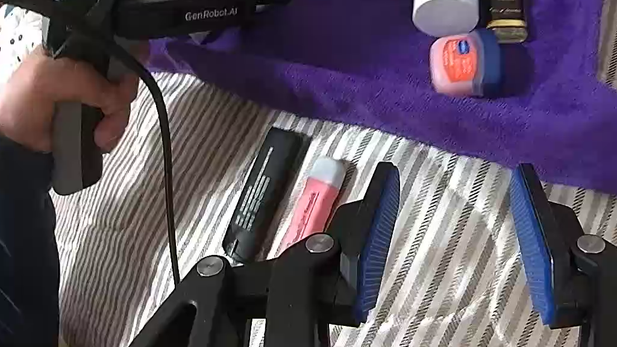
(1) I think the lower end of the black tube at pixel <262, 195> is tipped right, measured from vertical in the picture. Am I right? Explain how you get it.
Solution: Ends: lower <234, 264>; upper <293, 128>
Result: no
